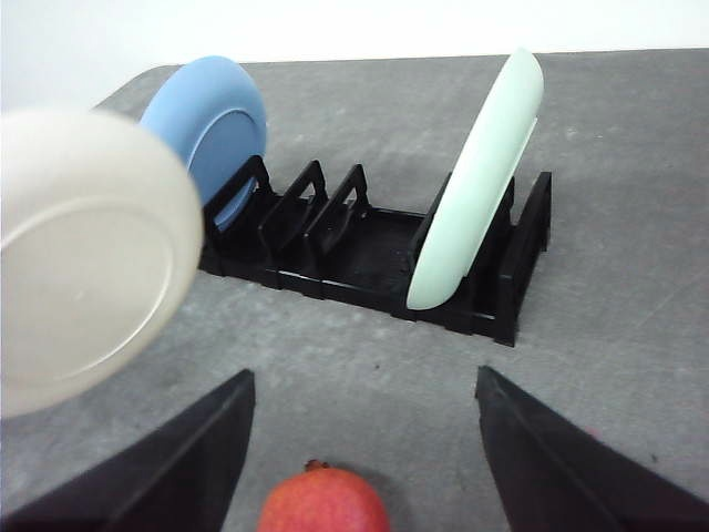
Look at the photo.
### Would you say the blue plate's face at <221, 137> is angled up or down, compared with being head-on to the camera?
Down.

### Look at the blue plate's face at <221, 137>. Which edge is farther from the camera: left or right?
The right edge.

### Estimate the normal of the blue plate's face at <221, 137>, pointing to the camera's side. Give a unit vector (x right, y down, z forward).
[0.88, 0.43, -0.19]

